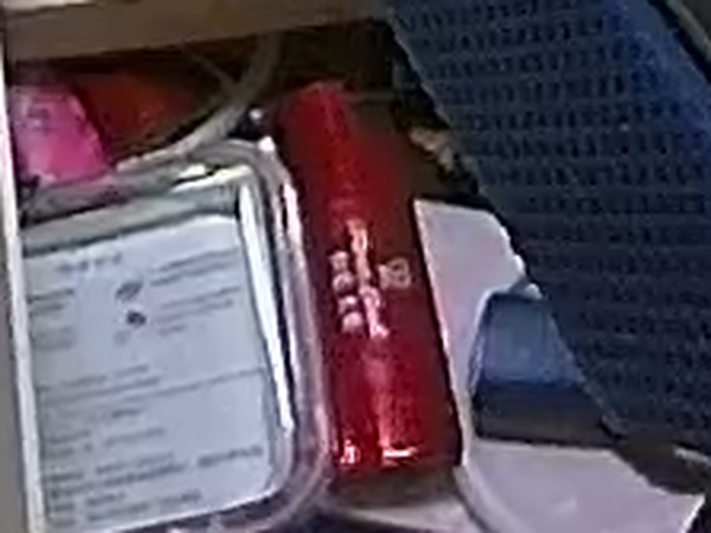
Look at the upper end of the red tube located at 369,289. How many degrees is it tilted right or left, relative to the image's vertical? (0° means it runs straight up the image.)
left by 11 degrees

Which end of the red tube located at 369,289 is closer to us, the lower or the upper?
lower

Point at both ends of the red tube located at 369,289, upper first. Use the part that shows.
326,79 and 405,499

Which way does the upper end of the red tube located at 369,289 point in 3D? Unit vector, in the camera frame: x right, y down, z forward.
(-0.20, -0.85, 0.48)

